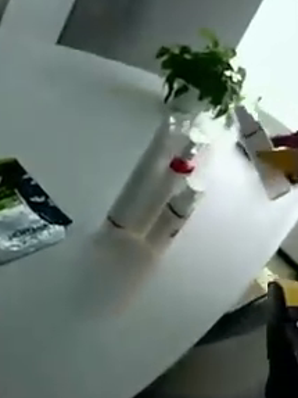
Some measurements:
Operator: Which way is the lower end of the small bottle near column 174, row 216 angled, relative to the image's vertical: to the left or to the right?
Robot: Left.
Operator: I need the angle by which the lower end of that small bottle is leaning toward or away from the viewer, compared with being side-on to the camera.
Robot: Away by 27°.
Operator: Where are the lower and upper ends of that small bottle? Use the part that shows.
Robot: column 151, row 246 and column 196, row 185
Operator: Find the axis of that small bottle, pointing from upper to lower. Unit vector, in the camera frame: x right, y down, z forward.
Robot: [-0.49, 0.75, 0.44]
